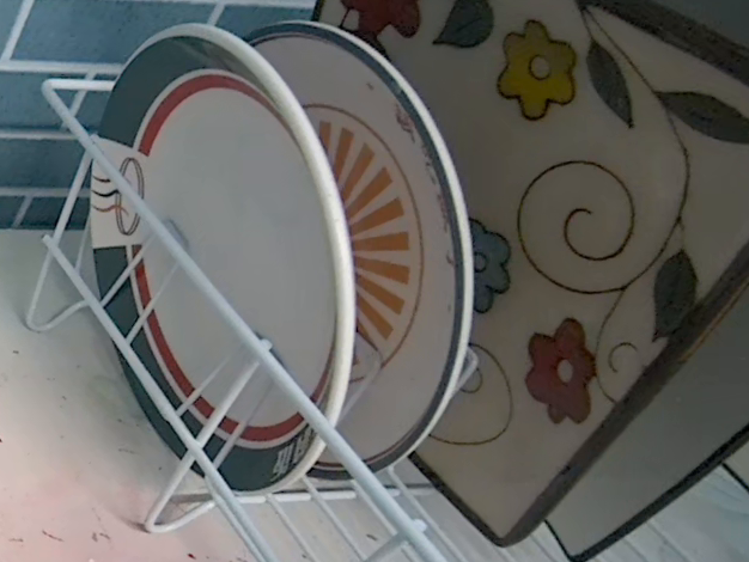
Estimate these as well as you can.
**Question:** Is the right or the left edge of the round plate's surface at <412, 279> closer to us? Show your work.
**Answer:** Normal (right, down, forward): [-0.51, 0.21, -0.84]
Result: right

